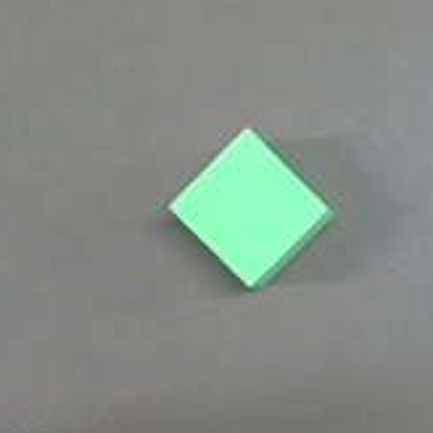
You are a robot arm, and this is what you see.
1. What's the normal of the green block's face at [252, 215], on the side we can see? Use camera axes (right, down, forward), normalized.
(-0.19, -0.06, -0.98)
